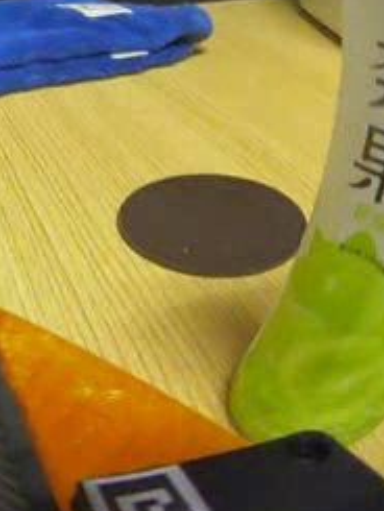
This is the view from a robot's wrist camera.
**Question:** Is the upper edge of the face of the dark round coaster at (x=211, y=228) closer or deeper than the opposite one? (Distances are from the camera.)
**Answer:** Deeper.

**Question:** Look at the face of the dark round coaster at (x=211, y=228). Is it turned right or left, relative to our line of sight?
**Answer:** Right.

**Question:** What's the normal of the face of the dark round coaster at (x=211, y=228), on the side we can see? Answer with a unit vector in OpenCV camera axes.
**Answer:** [0.12, -0.76, -0.64]

